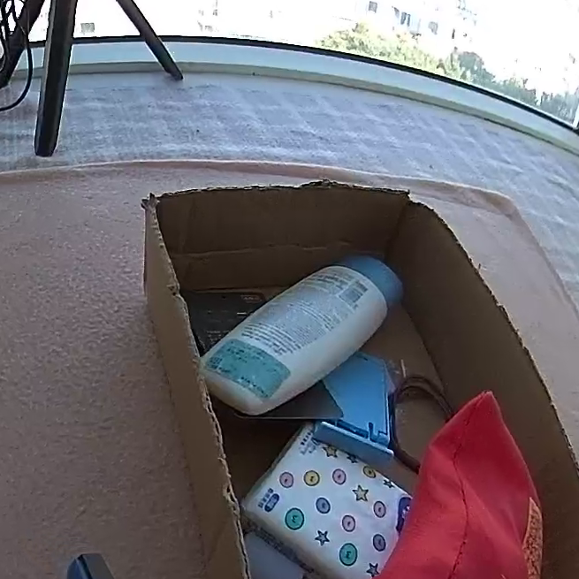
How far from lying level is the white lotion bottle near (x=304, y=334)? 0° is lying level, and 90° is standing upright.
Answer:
4°
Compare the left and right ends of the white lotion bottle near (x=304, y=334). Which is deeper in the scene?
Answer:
the right end
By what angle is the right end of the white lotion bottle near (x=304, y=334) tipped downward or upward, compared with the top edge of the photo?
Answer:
upward by 36°
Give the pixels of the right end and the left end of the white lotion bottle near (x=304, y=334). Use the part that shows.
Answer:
(x=392, y=268) and (x=213, y=397)
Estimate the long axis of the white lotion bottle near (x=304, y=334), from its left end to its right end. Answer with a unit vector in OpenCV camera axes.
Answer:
[0.59, -0.35, 0.73]
